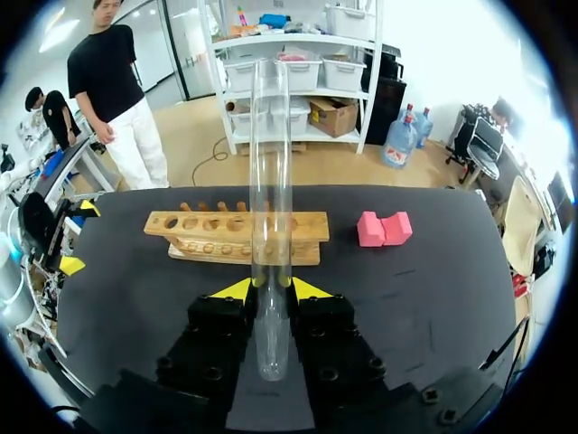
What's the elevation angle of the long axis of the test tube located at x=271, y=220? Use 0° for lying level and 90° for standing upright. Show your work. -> Ends: upper x=270, y=59; lower x=274, y=381
Axis, lower to upper (right, down, forward): x=-0.01, y=-1.00, z=-0.02
Up: x=0.00, y=-0.56, z=-0.83
Result: 35°
